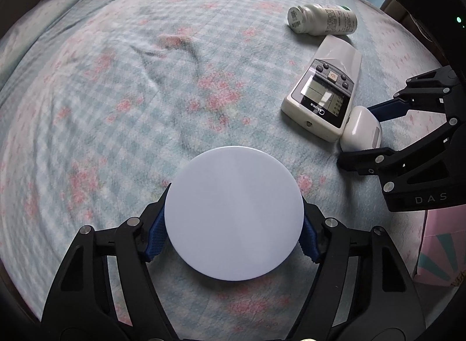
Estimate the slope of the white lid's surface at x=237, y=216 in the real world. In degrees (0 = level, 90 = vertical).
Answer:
2°
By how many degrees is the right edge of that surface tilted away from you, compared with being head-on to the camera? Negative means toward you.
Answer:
5
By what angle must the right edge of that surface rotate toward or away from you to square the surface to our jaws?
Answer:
turn it toward me by 3°
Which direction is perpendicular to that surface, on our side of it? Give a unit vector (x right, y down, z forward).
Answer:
[0.07, -0.23, -0.97]
